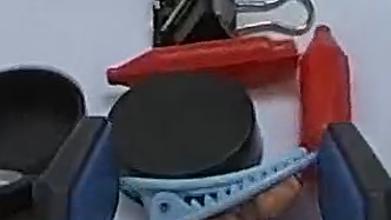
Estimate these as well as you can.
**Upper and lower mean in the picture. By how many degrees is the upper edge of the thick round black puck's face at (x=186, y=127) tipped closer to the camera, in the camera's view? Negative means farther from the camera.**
-32

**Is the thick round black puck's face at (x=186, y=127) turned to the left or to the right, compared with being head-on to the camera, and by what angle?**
Left by 6°

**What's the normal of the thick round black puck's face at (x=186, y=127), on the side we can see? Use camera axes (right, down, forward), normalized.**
(-0.08, -0.55, -0.83)

